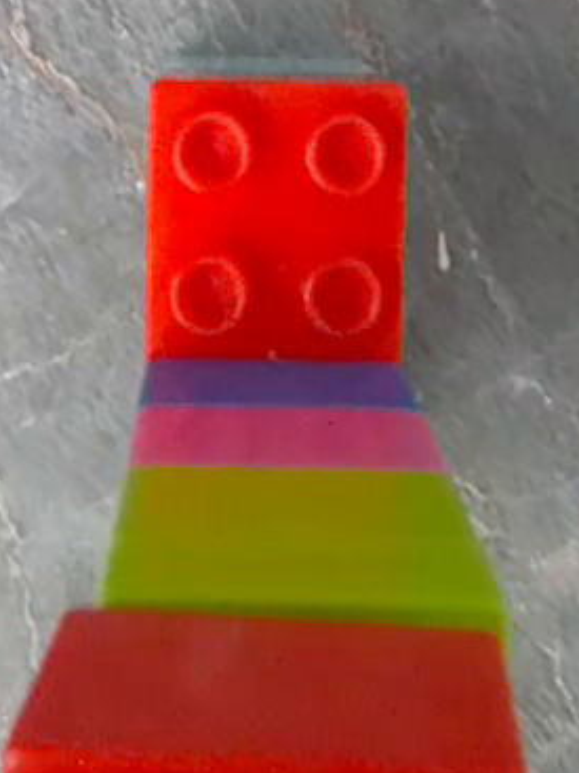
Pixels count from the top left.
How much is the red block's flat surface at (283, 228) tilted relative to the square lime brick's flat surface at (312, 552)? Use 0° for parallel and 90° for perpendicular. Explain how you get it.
Normal (right, down, forward): [0.03, 0.17, -0.99]
Other normal: [0.02, -0.96, -0.26]
Result: 84 degrees
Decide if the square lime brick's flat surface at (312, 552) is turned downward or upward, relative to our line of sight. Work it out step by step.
Normal (right, down, forward): [0.02, -0.96, -0.26]
Result: upward
